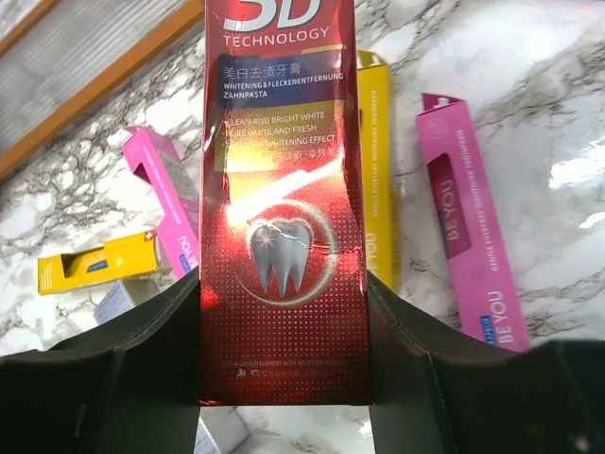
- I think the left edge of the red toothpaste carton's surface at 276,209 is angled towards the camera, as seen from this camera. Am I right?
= No.
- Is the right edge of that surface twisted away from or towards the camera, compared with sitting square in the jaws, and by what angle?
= Towards by 5°.
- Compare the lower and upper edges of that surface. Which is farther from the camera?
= Upper.
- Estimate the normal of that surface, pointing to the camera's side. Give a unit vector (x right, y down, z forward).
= [-0.09, -0.17, -0.98]
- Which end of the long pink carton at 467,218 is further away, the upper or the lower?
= Upper.
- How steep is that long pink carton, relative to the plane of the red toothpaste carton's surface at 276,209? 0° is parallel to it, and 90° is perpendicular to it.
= 2°.
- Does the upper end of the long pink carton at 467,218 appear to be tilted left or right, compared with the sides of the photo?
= Left.
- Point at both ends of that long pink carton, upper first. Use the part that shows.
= 437,89 and 498,352
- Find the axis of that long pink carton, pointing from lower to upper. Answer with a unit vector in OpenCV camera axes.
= [-0.13, -0.97, 0.23]
